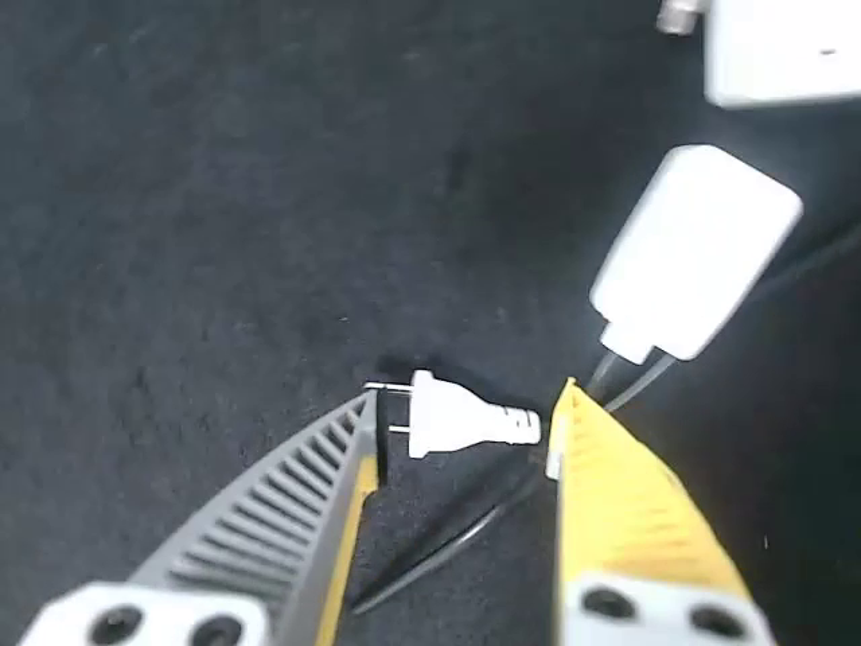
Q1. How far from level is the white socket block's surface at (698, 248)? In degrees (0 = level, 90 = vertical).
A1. 7°

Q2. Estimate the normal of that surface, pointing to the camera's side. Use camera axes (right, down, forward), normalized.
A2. x=-0.16, y=0.20, z=-0.97

